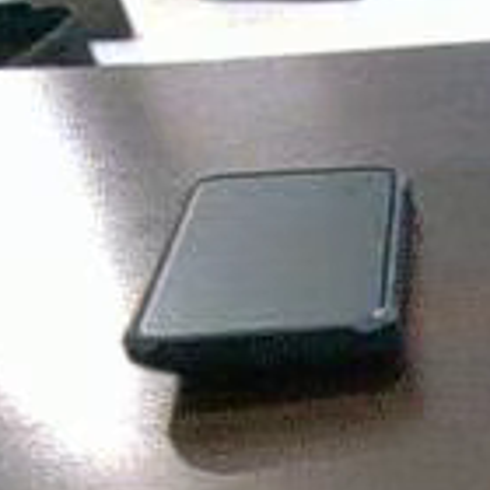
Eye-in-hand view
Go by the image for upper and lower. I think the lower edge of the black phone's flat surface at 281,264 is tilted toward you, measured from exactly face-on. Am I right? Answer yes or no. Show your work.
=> Normal (right, down, forward): [-0.23, -0.92, -0.32]
Result: Yes
